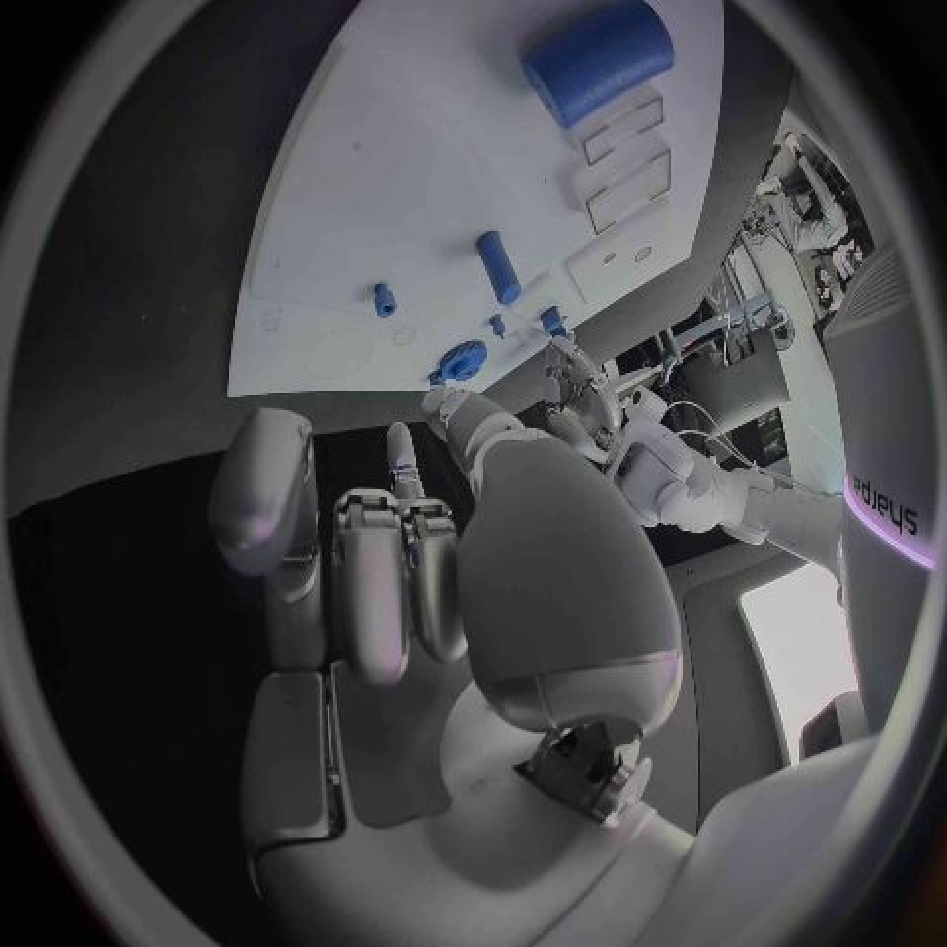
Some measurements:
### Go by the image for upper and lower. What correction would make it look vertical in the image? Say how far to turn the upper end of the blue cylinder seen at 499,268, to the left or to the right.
Turn it right by 23°

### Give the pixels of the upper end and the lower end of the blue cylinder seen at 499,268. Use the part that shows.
484,234 and 513,301

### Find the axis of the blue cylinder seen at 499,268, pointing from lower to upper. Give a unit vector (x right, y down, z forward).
(-0.36, -0.93, -0.01)

